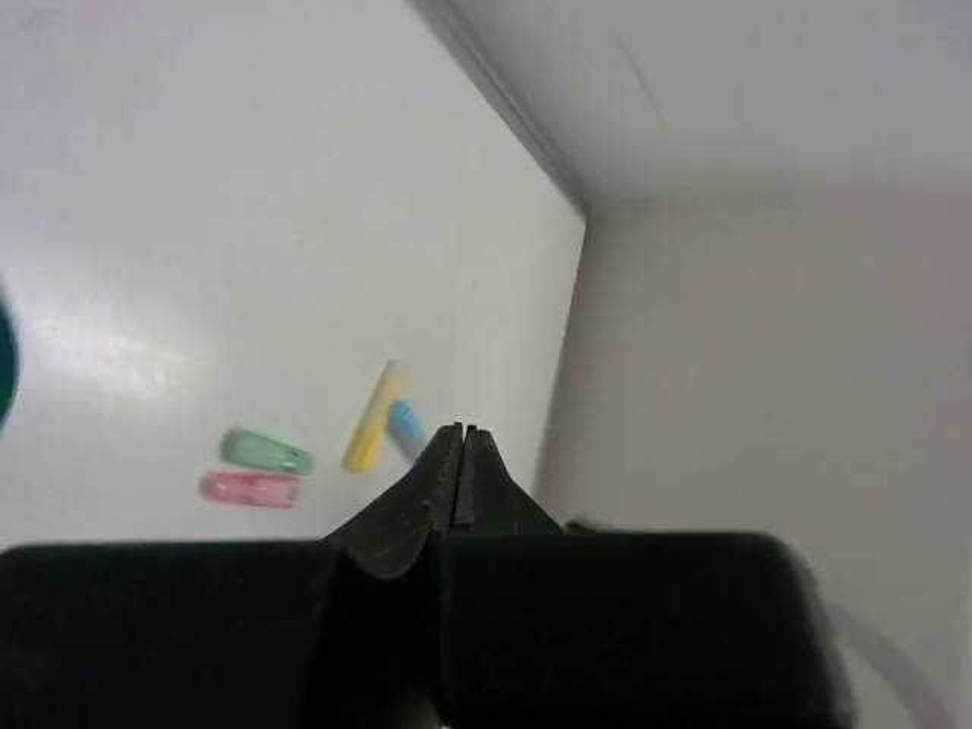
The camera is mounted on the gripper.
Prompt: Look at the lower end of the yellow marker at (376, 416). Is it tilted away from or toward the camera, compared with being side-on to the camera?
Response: Toward

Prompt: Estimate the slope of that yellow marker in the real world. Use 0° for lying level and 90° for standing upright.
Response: 1 degree

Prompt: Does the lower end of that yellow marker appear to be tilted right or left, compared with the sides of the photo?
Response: Left

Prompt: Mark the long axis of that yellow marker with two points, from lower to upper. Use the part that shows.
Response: (353, 472) and (398, 362)

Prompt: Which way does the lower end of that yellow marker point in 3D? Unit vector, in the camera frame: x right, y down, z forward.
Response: (-0.30, 0.86, -0.41)

